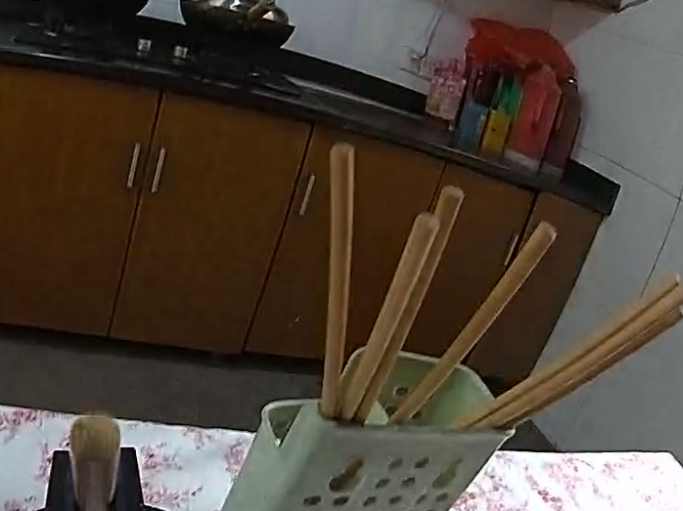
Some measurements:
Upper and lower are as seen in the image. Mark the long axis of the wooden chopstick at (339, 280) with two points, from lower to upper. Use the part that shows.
(327, 418) and (342, 143)
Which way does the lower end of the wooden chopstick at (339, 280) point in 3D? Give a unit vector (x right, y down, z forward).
x=-0.04, y=0.84, z=0.54
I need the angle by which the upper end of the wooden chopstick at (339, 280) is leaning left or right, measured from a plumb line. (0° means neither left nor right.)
16° left
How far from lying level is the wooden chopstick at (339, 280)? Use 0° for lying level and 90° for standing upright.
67°
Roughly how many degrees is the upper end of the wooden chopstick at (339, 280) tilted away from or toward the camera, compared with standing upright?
17° toward
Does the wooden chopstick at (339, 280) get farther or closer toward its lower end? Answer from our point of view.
farther
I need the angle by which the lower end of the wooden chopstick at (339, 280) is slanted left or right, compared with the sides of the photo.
3° left
